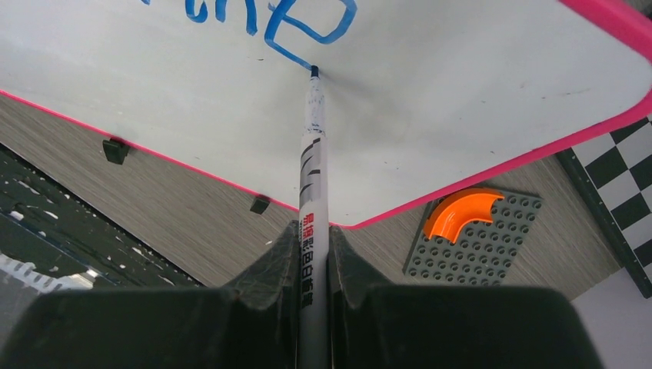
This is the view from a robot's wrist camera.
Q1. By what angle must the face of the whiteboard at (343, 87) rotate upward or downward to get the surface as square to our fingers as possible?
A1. Turn it up by 17°

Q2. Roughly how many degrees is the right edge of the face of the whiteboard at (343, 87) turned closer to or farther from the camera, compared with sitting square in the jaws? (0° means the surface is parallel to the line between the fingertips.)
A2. Closer by 17°

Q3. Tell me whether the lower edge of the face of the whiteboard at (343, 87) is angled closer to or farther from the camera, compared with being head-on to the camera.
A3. Farther

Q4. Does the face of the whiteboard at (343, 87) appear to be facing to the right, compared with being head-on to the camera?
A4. No

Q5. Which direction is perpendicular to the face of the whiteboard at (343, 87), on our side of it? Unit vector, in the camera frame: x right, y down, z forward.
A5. (-0.28, 0.88, -0.38)

